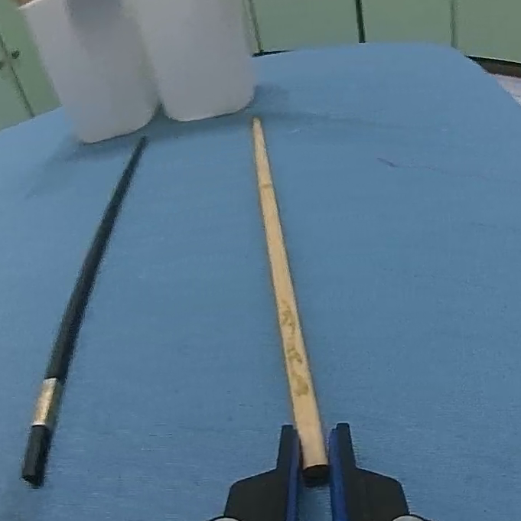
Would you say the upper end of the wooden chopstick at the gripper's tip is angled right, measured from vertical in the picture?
No.
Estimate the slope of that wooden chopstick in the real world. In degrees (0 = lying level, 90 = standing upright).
1 deg.
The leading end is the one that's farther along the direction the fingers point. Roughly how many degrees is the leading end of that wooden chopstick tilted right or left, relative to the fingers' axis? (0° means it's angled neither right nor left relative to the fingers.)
Left by 11 deg.
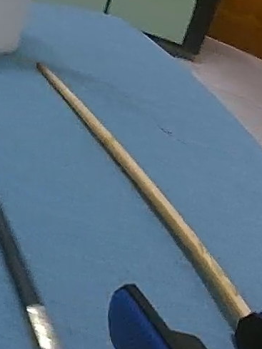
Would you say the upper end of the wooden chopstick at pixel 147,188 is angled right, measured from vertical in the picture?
No.
